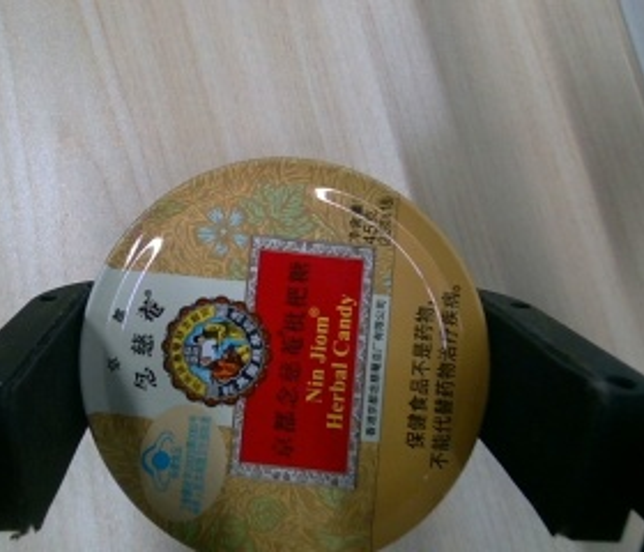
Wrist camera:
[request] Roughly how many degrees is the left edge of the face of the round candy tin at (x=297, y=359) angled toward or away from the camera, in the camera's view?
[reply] toward the camera by 5°
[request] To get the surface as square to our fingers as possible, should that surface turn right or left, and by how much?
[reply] turn it right by 3°
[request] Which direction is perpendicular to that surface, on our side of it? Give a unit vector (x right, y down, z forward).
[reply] (0.14, -0.01, -0.99)
